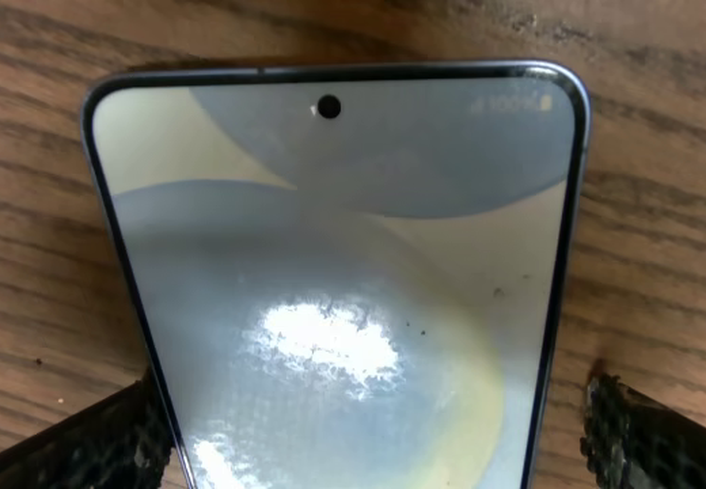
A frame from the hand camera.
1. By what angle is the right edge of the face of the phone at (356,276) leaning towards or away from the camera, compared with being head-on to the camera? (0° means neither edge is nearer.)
towards by 4 deg
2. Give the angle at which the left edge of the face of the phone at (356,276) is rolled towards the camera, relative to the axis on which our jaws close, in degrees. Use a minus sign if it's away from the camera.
0
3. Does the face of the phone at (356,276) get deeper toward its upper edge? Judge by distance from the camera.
no
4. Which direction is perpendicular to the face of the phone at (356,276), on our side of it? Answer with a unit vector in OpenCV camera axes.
[-0.07, 0.39, -0.92]
